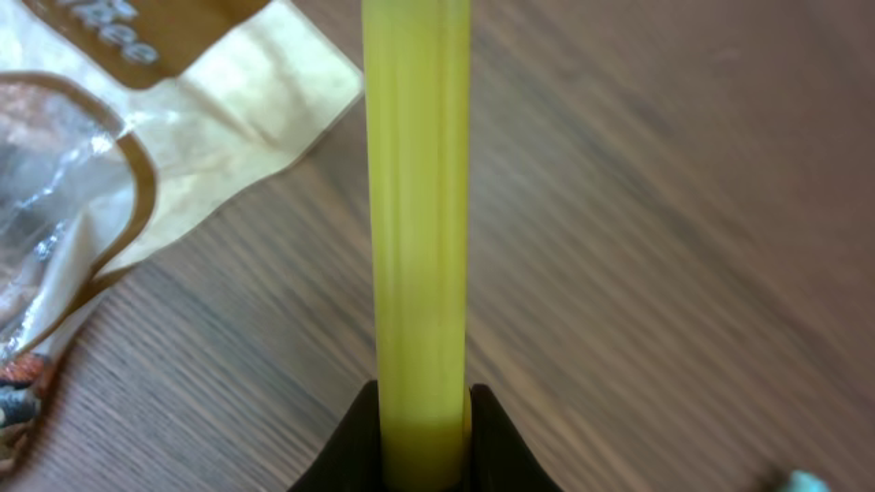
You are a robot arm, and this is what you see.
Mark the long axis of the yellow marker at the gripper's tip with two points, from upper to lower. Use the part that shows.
[419, 0] and [422, 490]
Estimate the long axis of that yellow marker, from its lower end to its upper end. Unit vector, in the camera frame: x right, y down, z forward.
(0.00, -0.98, -0.22)
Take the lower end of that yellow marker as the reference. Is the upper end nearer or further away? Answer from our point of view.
Nearer
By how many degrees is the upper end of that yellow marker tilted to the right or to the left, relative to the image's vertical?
0°
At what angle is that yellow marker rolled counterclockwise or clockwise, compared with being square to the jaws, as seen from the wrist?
0°
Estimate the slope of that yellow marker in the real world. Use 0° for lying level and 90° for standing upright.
6°
